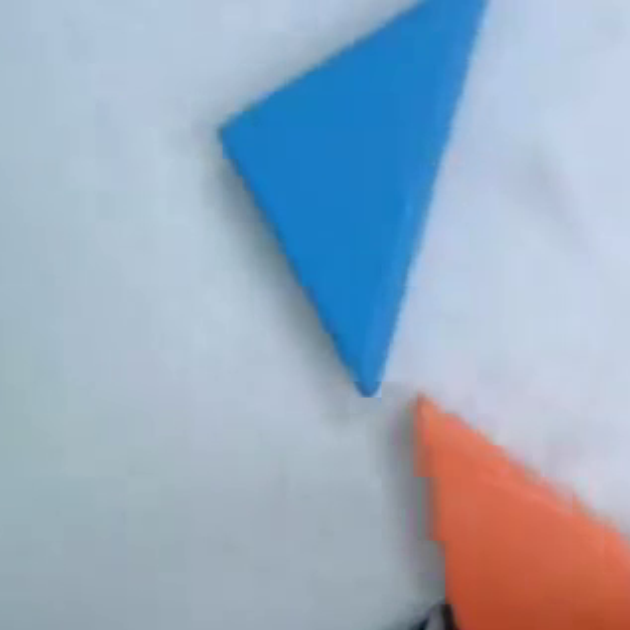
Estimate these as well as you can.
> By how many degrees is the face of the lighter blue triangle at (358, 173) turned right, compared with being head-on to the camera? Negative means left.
-8
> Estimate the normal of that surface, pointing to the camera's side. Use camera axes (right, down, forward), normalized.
(-0.18, 0.08, -0.98)
